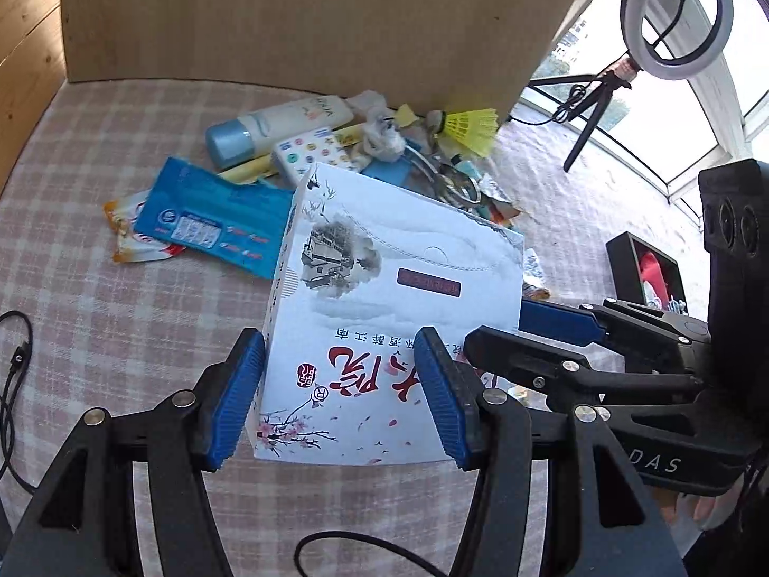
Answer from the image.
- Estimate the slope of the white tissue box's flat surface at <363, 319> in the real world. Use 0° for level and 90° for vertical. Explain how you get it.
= Normal (right, down, forward): [0.42, -0.06, -0.91]
Up: [0.38, -0.28, -0.88]
Result: 13 deg.
